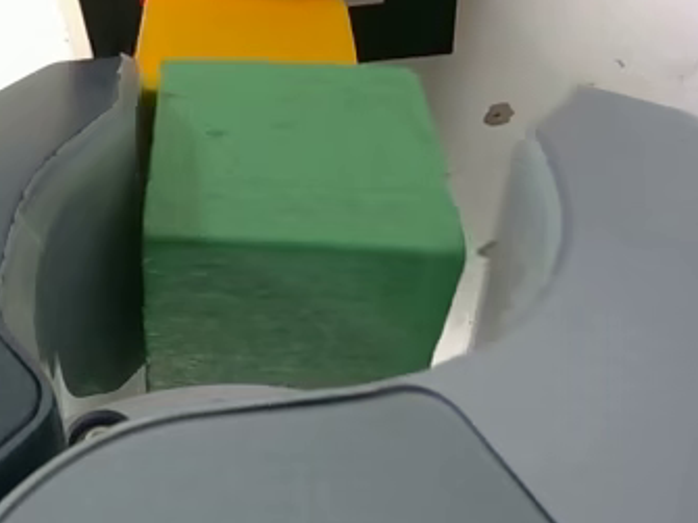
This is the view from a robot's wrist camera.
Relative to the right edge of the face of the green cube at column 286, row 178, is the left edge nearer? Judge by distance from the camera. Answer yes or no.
yes
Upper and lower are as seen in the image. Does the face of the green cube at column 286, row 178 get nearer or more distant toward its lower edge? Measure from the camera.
nearer
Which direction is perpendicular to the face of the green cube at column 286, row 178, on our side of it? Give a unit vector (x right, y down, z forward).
[0.17, -0.59, -0.79]
